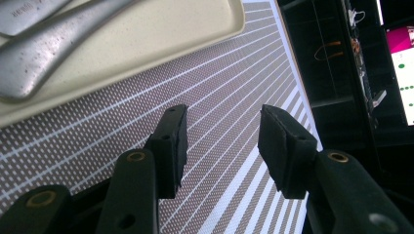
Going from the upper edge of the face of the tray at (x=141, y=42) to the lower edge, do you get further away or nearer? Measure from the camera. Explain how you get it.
Normal (right, down, forward): x=0.75, y=-0.18, z=-0.64
Result: nearer
